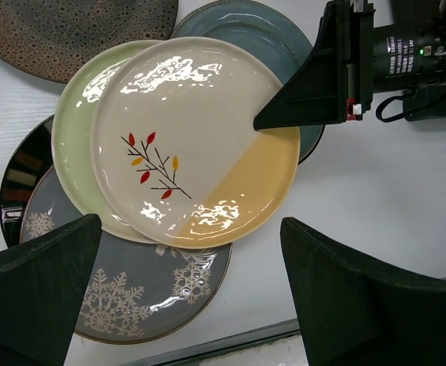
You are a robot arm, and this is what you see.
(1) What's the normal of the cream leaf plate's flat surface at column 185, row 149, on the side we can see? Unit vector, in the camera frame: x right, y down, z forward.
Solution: x=0.19, y=0.02, z=-0.98
